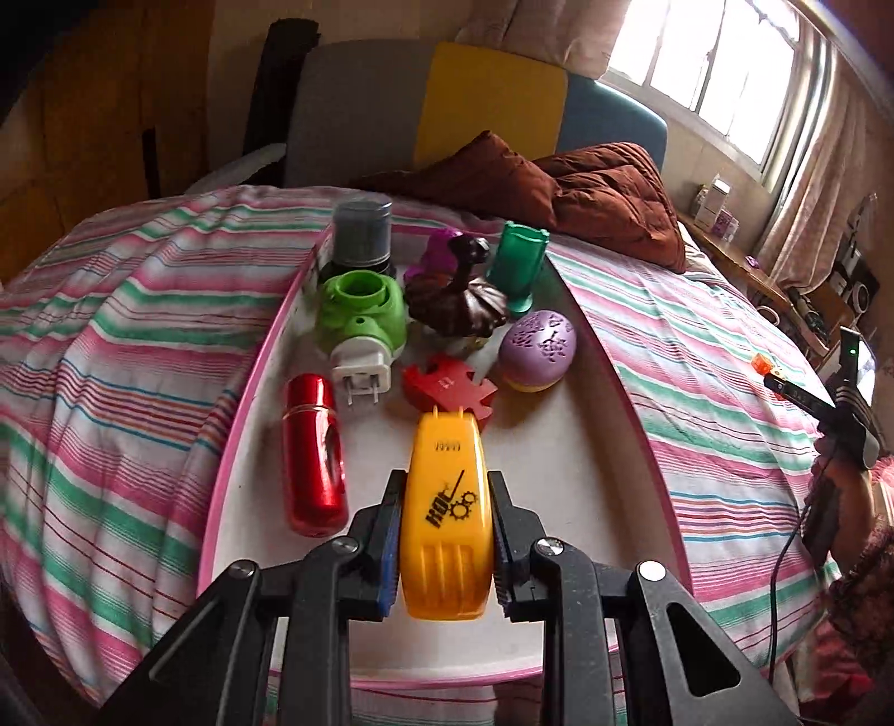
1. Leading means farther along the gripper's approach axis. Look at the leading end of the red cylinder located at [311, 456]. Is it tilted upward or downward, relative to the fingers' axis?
Upward.
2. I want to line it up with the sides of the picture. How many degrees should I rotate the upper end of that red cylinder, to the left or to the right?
Turn it 4 degrees to the right.
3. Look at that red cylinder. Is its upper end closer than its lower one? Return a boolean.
False
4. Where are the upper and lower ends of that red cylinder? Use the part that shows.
[309, 373] and [320, 537]
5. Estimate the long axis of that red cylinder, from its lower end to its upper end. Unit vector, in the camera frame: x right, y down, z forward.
(-0.25, -0.75, 0.61)
